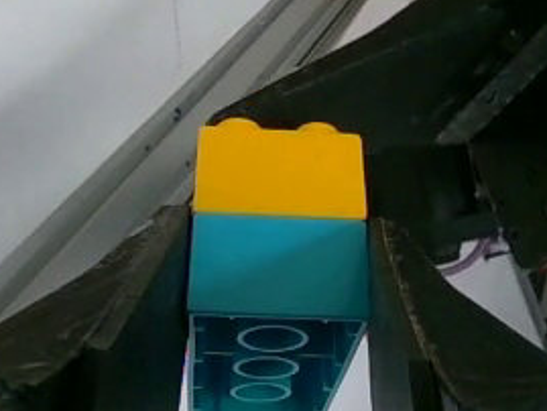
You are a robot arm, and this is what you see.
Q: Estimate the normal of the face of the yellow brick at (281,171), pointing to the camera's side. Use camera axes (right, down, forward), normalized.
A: [0.07, -0.53, -0.85]
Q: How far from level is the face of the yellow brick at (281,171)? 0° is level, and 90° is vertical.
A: 53°
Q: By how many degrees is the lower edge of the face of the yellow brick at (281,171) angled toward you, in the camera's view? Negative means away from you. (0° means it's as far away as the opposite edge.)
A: 35
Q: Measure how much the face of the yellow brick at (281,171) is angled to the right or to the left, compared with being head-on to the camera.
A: Right by 5°
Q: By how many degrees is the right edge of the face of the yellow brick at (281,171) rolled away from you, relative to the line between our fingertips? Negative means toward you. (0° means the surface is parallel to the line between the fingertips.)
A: 6
